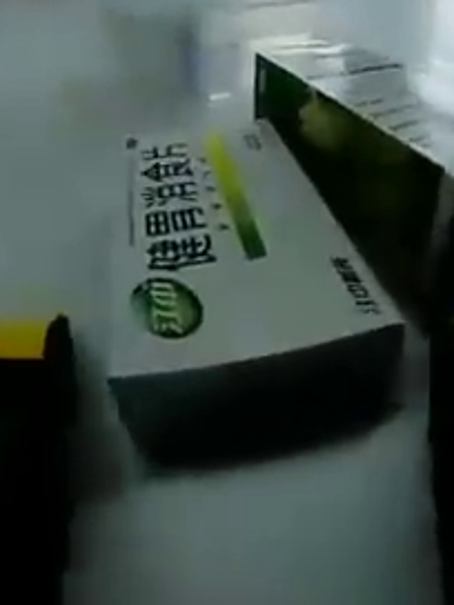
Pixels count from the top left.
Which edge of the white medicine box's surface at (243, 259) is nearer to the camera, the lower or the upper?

the lower edge

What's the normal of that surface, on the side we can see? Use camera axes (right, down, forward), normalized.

(-0.07, -0.69, -0.72)

